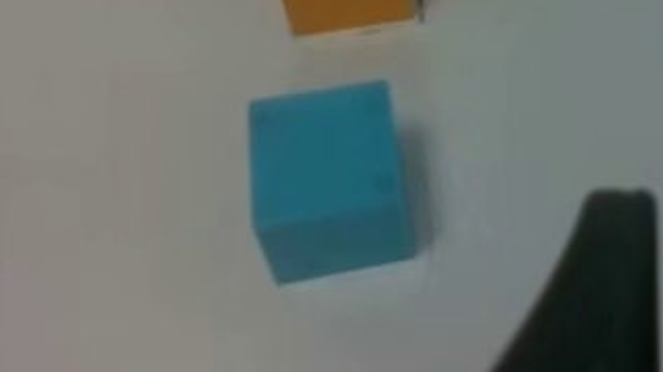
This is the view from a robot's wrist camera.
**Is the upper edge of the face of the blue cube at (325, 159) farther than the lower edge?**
Yep.

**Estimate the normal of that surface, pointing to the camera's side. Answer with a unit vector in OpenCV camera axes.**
x=-0.11, y=-0.47, z=-0.88

